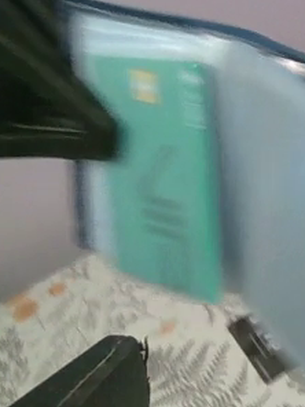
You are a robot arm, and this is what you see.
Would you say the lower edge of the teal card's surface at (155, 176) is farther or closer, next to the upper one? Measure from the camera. farther
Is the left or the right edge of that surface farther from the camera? left
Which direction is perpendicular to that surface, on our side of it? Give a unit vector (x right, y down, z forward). (-0.72, 0.32, -0.62)
